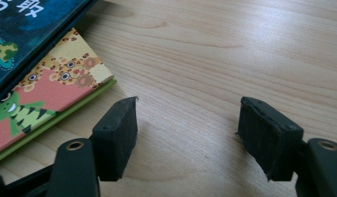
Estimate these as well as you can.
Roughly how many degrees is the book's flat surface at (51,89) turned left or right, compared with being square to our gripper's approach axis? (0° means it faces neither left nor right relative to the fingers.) 4° left
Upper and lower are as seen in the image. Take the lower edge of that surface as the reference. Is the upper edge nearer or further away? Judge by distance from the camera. further away
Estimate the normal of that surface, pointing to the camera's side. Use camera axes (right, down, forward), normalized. [-0.06, -0.45, -0.89]
